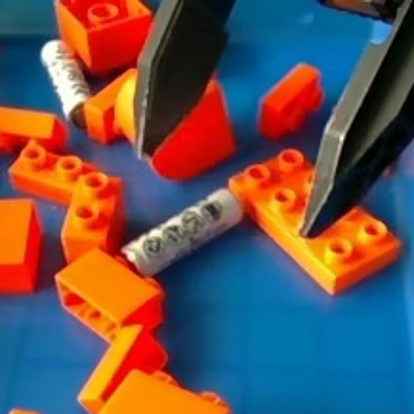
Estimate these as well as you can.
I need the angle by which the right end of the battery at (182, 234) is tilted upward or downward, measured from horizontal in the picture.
Upward by 31°.
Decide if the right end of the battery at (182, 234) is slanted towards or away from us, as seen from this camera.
Away from us.
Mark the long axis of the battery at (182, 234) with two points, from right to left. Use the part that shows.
(237, 201) and (129, 266)
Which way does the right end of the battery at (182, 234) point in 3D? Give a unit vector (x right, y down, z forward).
[0.77, -0.44, 0.45]
